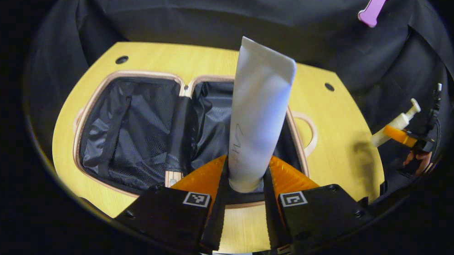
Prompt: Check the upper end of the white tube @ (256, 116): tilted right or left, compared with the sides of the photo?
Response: Right

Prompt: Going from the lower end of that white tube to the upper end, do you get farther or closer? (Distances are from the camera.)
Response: Closer

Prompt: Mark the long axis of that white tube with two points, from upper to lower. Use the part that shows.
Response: (269, 39) and (240, 192)

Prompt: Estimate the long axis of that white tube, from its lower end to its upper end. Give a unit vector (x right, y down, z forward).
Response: x=0.05, y=-0.82, z=-0.58

